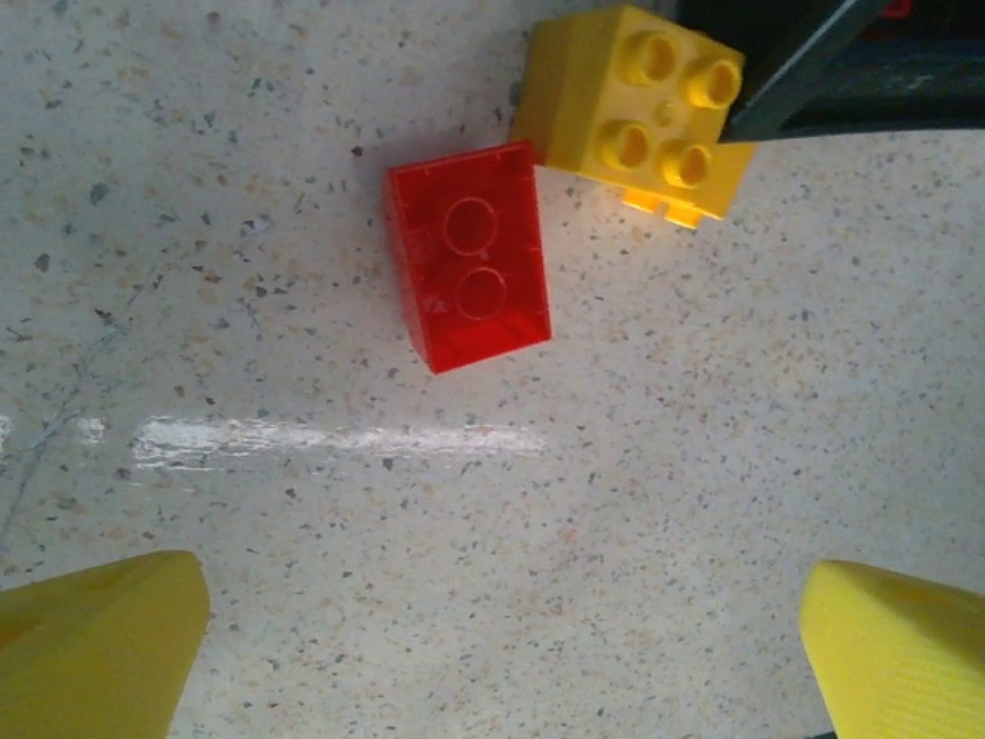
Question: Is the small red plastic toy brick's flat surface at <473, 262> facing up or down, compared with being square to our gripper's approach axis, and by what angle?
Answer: up by 3°

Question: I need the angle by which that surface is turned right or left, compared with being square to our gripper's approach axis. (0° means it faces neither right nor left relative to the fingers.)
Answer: right by 24°

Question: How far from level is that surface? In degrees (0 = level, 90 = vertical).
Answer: 2°

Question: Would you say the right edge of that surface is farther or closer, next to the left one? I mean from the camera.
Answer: farther

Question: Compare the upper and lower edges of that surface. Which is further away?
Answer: lower

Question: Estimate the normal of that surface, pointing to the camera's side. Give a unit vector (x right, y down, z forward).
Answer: x=0.39, y=0.37, z=-0.84

